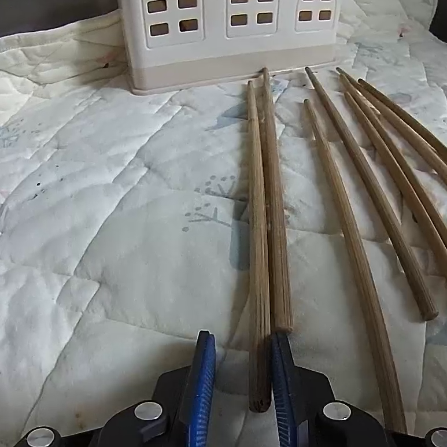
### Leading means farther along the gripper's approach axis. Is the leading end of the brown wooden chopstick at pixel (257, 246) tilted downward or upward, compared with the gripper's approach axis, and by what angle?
36° upward

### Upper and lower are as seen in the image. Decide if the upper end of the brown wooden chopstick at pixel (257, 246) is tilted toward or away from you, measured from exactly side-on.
away from me

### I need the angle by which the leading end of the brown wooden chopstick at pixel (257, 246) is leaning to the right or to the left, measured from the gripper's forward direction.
1° to the right

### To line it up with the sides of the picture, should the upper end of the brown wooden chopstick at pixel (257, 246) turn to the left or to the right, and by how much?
turn it 1° to the right

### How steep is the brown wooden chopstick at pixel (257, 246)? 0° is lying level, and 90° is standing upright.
0°

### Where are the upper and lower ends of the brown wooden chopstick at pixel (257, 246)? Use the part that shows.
(252, 81) and (260, 412)

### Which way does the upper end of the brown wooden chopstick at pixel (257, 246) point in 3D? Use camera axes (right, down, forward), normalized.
x=0.04, y=-0.73, z=0.68

